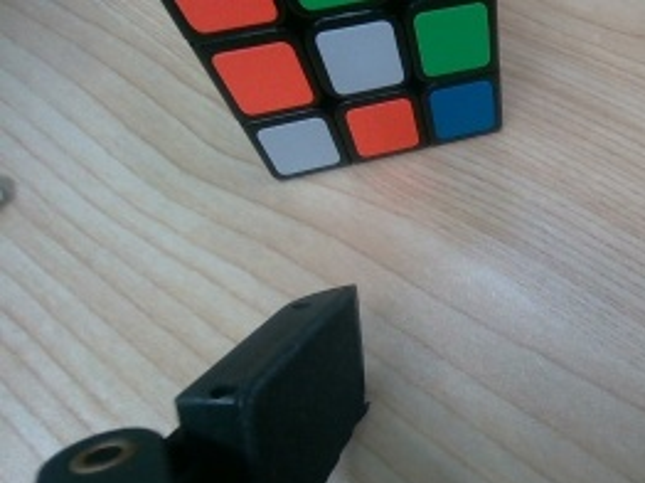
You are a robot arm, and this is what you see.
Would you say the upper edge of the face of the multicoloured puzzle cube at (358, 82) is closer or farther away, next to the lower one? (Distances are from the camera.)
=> Closer.
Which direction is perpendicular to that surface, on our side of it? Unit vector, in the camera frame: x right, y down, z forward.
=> x=0.09, y=0.79, z=-0.61
